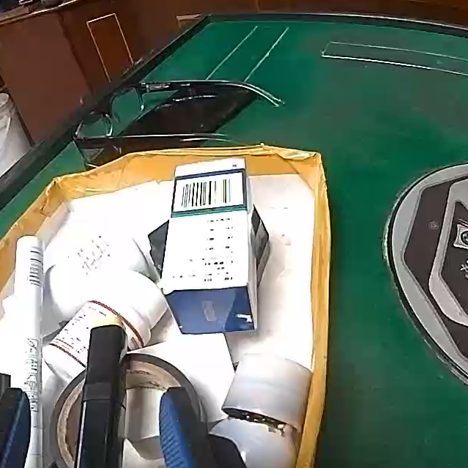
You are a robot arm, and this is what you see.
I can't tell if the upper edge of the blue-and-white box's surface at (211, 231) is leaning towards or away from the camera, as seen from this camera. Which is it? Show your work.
Normal (right, down, forward): x=-0.14, y=-0.66, z=-0.74
Result: away from the camera
